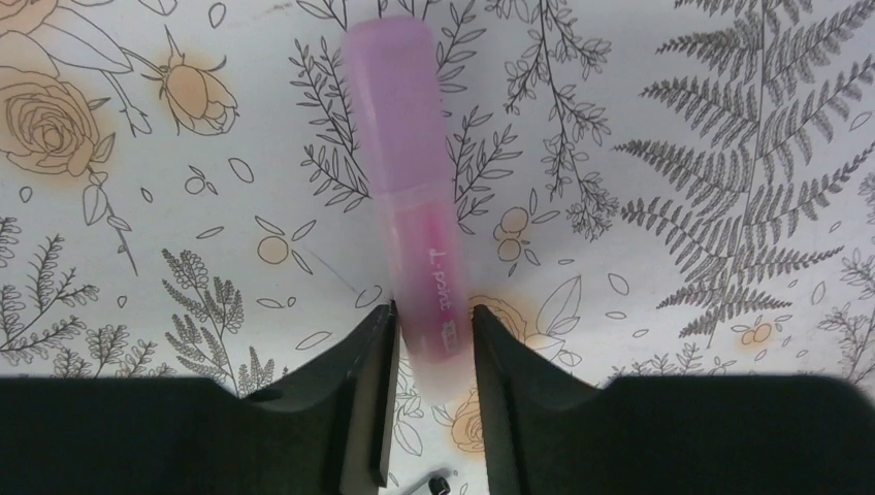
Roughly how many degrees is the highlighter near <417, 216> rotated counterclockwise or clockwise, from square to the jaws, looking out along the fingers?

Counterclockwise by 11 degrees

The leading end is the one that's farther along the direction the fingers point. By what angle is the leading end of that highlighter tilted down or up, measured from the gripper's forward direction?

Up by 63 degrees

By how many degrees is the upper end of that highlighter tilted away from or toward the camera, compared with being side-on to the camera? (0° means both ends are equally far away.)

Toward the camera by 21 degrees

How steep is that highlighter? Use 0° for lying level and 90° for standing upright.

1 degree

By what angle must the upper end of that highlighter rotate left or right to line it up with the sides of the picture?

Turn it right by 11 degrees

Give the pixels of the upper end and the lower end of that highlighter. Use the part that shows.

<379, 18> and <452, 402>

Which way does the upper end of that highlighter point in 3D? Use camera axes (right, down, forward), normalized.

x=-0.16, y=-0.91, z=-0.37

